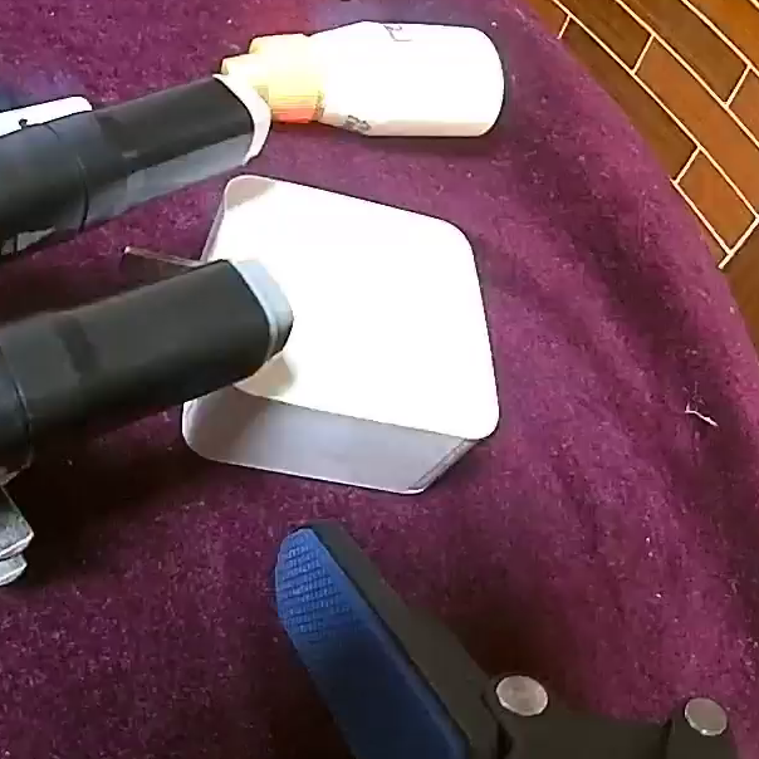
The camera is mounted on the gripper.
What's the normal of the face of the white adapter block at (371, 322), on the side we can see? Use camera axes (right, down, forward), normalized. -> x=0.42, y=-0.48, z=-0.77
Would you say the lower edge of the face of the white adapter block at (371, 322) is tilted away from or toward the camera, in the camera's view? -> toward
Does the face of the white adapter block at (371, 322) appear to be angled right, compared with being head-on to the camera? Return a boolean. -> true
